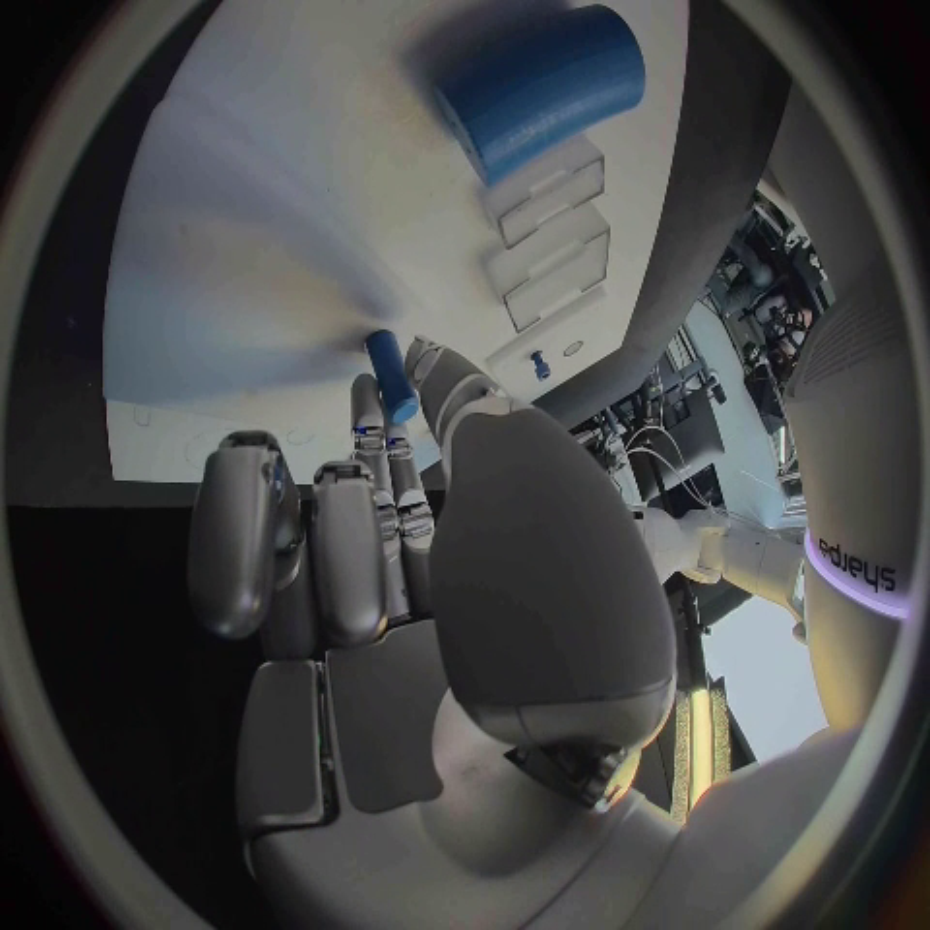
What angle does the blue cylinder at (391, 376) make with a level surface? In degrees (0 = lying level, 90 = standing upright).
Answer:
85°
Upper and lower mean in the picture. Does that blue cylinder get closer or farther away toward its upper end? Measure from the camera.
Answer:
farther away
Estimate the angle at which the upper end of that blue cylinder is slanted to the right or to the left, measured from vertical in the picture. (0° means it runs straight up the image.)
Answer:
16° left
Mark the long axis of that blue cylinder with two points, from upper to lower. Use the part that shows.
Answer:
(378, 331) and (404, 421)
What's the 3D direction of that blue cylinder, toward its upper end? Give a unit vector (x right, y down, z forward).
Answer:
(-0.38, -0.92, 0.11)
